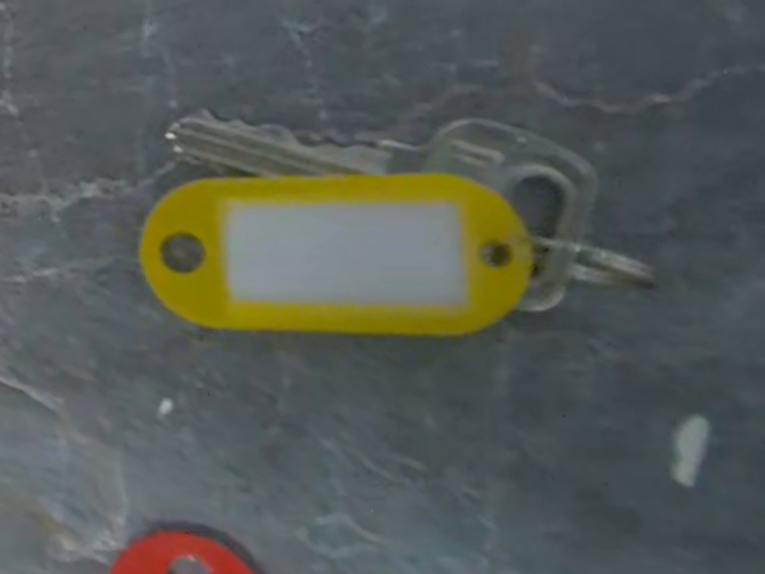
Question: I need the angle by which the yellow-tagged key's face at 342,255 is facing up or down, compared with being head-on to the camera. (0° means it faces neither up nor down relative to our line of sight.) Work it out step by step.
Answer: Normal (right, down, forward): x=0.16, y=-0.05, z=-0.99
Result: up by 4 deg

